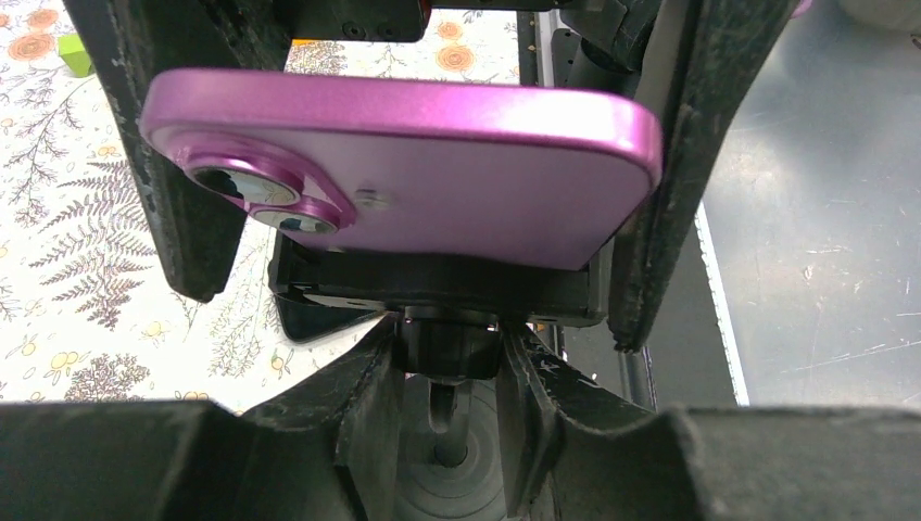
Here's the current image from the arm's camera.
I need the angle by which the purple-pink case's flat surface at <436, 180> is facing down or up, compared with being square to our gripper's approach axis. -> 26° down
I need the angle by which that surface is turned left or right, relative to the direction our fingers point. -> 6° left
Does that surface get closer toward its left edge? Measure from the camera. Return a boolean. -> False
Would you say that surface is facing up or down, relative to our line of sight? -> Down
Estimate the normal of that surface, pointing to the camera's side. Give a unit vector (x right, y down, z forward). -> (-0.10, 0.96, -0.25)
